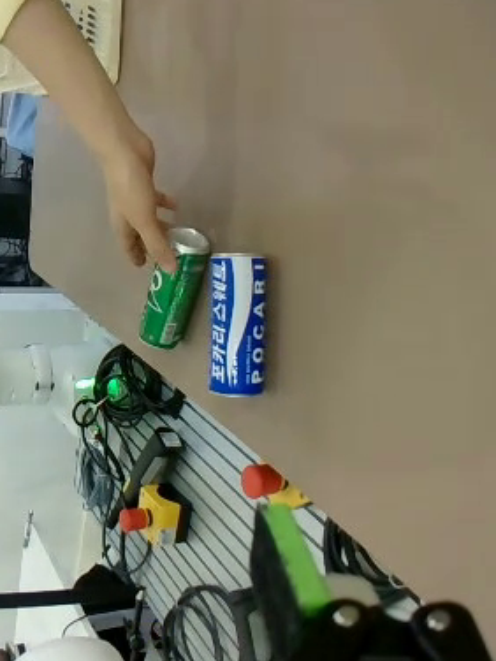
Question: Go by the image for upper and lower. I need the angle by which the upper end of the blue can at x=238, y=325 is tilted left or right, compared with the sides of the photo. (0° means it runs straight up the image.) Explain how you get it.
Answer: Ends: upper x=238, y=253; lower x=236, y=396
Result: Right by 1°

